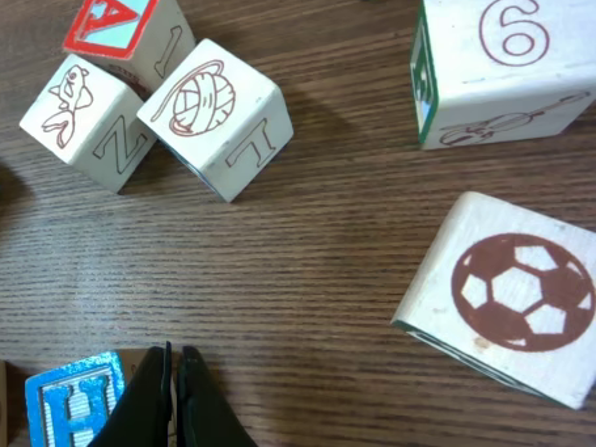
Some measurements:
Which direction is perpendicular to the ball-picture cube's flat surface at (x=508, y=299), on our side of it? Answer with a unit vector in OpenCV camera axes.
x=-0.12, y=-0.23, z=-0.97
